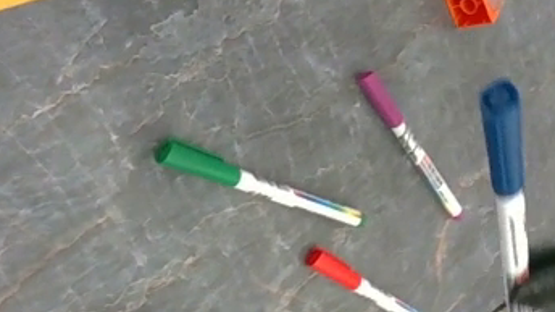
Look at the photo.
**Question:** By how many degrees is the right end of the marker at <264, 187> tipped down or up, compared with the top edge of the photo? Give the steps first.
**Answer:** Ends: right <361, 222>; left <157, 148>
Result: 20° down

